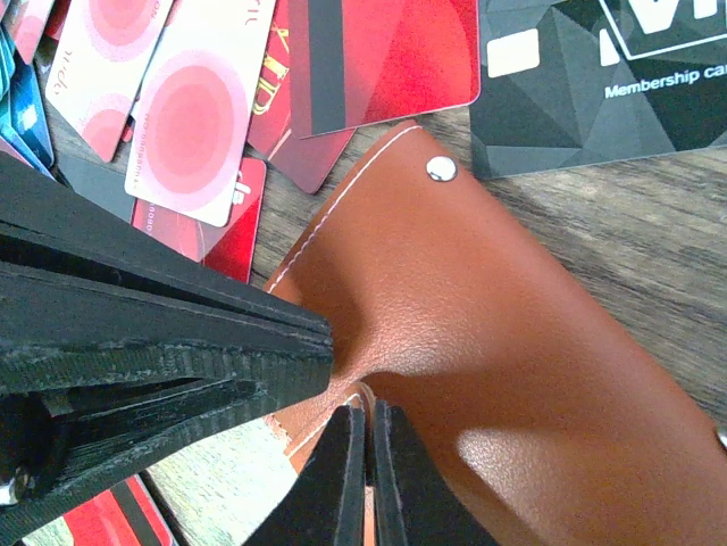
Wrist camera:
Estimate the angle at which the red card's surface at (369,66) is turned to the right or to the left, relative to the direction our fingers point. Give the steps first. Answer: Normal (right, down, forward): x=-0.47, y=0.02, z=-0.88
Fingers: x=0.01, y=-0.42, z=0.91
Result: 30 degrees to the left
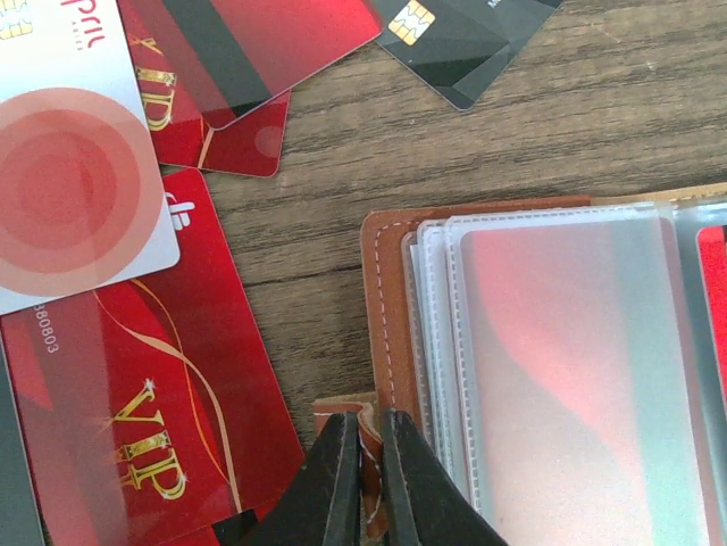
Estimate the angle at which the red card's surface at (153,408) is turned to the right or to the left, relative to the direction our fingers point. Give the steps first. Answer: Normal (right, down, forward): x=0.00, y=-0.08, z=-1.00
Fingers: x=0.01, y=-0.41, z=0.91
Result: 1 degree to the right
